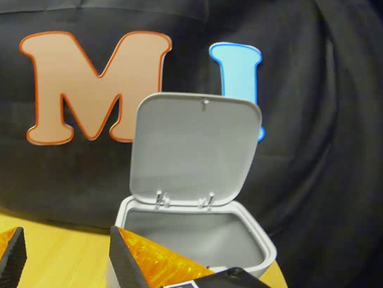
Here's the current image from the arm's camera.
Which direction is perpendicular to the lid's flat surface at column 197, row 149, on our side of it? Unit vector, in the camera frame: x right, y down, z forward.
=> (0.25, 0.42, -0.87)
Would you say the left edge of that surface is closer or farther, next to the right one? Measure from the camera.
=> Closer
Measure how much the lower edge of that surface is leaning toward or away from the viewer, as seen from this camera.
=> 27 degrees away
